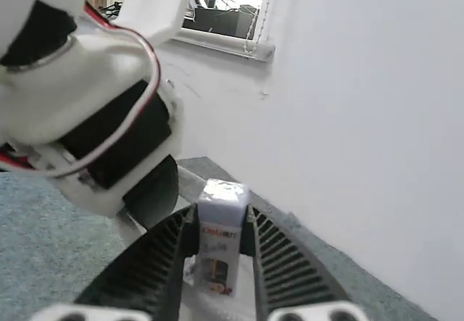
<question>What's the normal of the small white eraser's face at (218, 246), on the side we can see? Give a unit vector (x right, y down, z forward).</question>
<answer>x=-0.07, y=0.35, z=-0.93</answer>
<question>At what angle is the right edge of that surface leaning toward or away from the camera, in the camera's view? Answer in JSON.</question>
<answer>{"direction": "toward", "degrees": 7}</answer>
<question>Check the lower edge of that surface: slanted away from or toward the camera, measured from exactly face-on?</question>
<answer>Away</answer>
